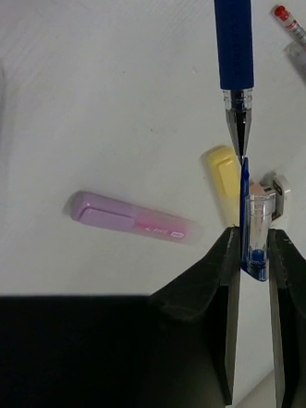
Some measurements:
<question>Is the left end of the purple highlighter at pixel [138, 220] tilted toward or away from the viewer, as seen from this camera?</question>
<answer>Toward the viewer.</answer>
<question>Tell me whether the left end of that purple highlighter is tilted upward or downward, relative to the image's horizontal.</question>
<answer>Upward.</answer>
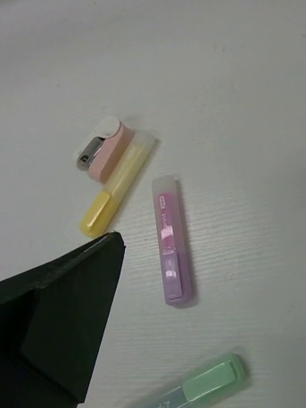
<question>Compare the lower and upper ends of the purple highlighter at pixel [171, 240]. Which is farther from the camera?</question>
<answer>The upper end.</answer>
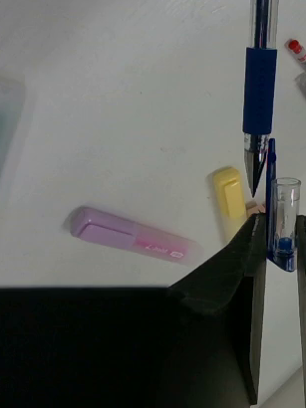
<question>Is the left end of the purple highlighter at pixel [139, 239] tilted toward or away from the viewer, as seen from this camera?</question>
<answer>Toward the viewer.</answer>
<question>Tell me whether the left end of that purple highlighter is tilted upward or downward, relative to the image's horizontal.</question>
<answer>Upward.</answer>
